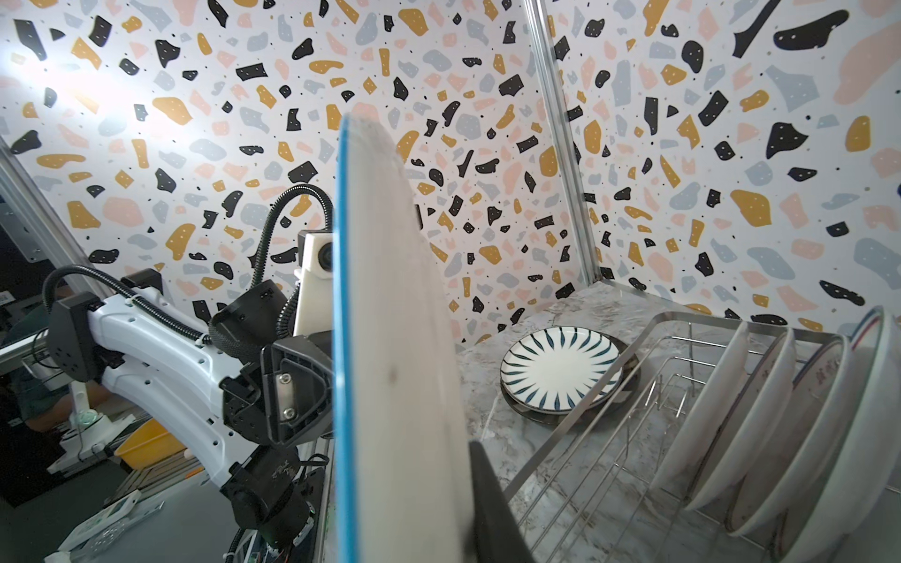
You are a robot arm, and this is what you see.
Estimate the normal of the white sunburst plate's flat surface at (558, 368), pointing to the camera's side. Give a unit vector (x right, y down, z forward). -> [-0.31, -0.88, -0.35]
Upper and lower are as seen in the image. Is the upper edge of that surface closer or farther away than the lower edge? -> Farther away.
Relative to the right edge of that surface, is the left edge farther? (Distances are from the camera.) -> Yes.
